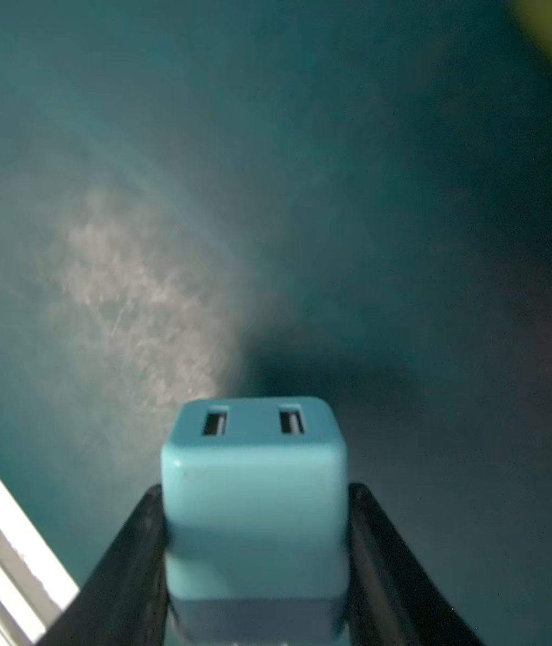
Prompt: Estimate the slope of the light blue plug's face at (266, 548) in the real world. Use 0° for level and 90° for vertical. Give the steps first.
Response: Normal (right, down, forward): x=0.07, y=0.08, z=-0.99
Up: x=0.01, y=0.17, z=-0.99
Result: 6°

